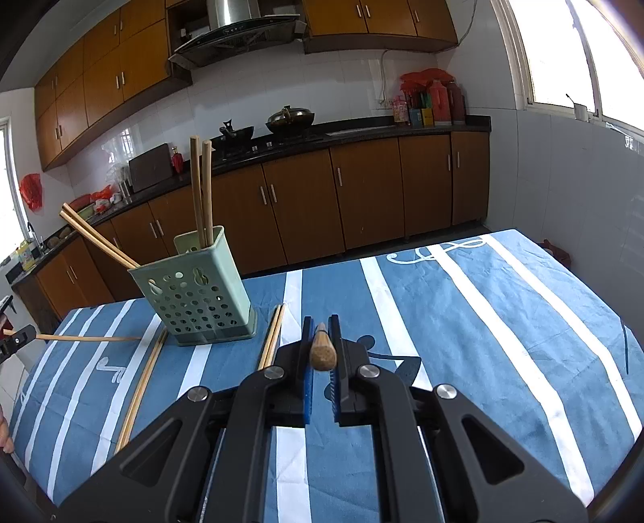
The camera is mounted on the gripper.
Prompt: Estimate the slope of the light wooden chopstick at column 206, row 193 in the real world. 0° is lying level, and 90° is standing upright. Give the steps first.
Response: Ends: lower column 210, row 246; upper column 207, row 140
Axis, upper to lower (right, down, forward): x=-0.26, y=0.63, z=0.73
Up: x=-0.16, y=-0.85, z=-0.51
Result: 60 degrees

